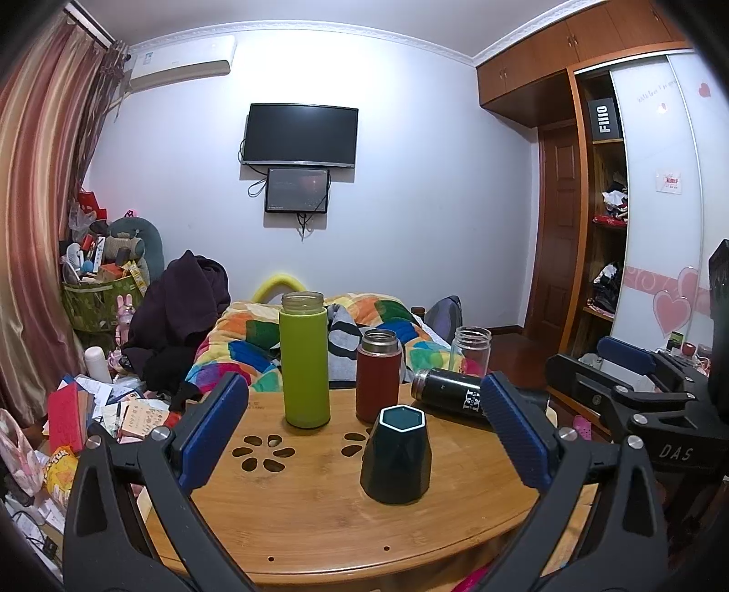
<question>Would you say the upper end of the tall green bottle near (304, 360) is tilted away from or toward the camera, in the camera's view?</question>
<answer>toward the camera</answer>
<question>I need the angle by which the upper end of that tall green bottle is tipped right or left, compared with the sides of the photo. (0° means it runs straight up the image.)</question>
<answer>left by 3°</answer>
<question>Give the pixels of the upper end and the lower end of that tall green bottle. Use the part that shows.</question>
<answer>(302, 292) and (310, 428)</answer>
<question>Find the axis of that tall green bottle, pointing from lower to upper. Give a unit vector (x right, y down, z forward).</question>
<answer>x=0.01, y=-0.99, z=-0.17</answer>
